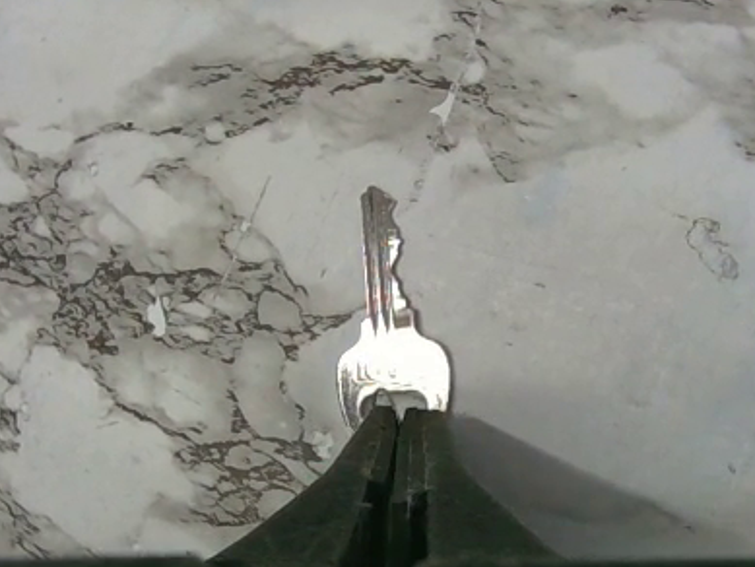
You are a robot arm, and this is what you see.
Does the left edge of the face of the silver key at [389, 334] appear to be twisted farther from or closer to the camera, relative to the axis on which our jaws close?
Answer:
farther
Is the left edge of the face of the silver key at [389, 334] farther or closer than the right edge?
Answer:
farther
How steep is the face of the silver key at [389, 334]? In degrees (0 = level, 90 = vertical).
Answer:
0 deg
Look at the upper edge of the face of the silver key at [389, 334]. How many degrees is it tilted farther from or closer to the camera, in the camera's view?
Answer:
5 deg farther
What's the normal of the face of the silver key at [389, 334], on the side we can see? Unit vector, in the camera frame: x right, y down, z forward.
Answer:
x=-0.47, y=-0.13, z=-0.87
